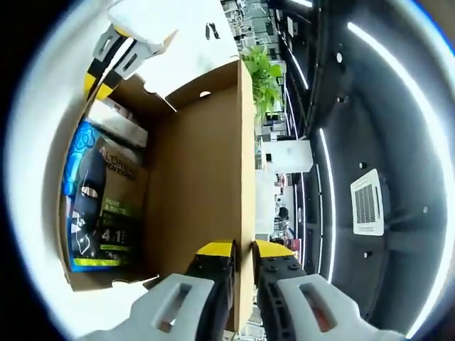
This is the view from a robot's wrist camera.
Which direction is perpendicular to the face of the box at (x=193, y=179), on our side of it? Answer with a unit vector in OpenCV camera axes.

x=-0.46, y=-0.25, z=-0.85

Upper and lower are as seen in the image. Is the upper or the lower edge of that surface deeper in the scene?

The upper edge

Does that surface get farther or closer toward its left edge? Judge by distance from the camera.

Farther

